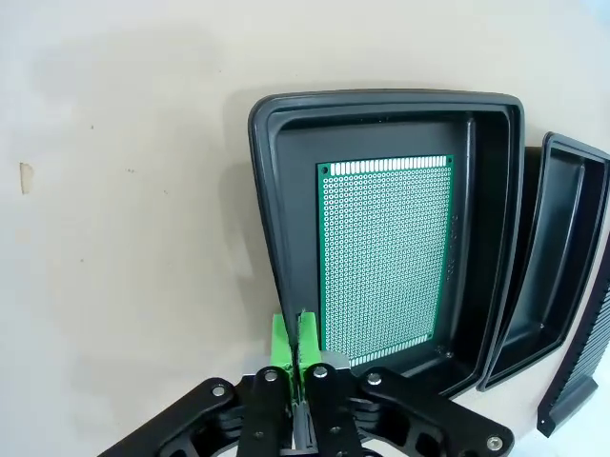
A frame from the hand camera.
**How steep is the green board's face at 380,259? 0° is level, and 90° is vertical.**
1°

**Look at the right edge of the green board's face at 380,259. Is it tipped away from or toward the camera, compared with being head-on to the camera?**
away from the camera

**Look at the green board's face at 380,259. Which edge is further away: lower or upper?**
the lower edge

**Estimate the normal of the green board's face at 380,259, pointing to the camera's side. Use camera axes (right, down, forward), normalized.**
x=0.34, y=0.30, z=-0.89

